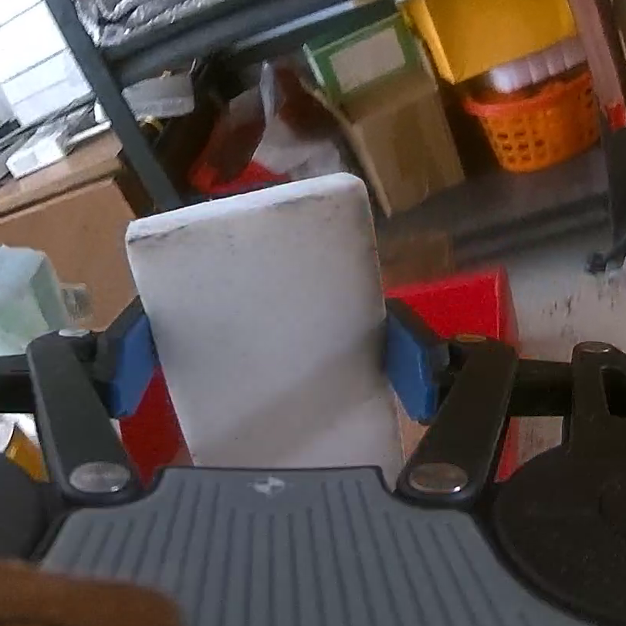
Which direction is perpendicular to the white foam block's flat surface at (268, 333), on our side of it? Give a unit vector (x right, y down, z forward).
[0.04, 0.33, -0.94]
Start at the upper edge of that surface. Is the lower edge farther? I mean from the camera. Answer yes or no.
yes
